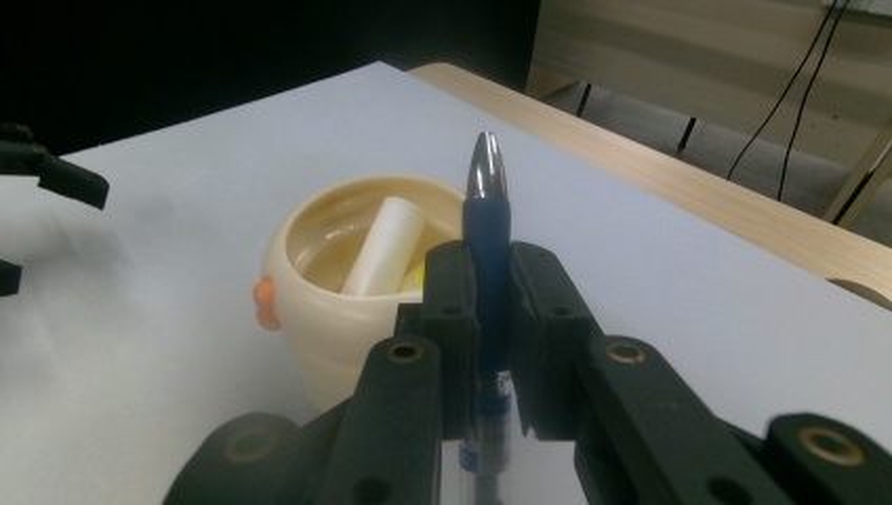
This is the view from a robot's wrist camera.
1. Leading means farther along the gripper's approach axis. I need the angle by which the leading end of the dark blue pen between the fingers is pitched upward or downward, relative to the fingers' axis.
70° upward
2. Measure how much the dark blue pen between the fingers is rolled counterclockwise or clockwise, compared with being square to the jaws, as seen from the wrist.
4° counterclockwise
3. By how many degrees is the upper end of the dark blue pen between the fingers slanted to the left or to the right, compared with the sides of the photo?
4° to the left
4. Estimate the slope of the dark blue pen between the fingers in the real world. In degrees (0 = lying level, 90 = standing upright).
46°
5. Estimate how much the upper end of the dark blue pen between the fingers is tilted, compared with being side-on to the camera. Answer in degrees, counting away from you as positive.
1
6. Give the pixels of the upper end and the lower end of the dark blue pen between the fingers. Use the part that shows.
482,133 and 498,371
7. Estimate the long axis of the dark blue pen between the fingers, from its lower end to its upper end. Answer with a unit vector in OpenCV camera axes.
[-0.06, -1.00, 0.03]
